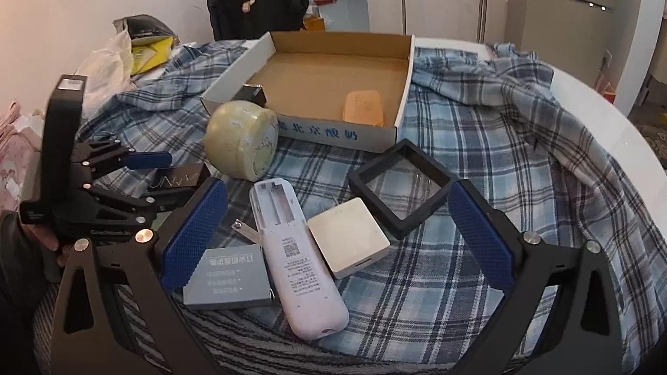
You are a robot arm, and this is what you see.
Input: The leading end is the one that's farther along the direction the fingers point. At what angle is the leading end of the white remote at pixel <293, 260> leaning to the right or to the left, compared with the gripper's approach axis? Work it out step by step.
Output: Ends: upper <267, 179>; lower <325, 336>
Axis, lower to upper (right, down, forward): [-0.37, -0.71, 0.60]
Fingers: [0.01, -0.54, 0.84]
Result: to the left by 23°
